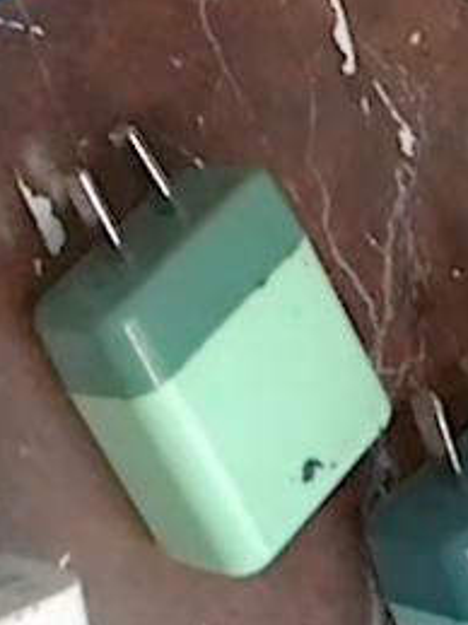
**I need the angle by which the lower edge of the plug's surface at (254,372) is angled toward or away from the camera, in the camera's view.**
4 degrees away.

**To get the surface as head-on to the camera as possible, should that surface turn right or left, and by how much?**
Turn it 38 degrees left.

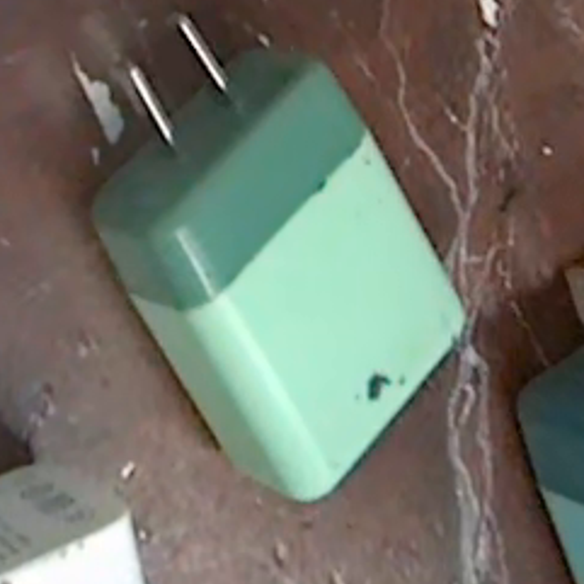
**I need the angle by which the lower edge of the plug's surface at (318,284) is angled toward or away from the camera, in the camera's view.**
9 degrees away.

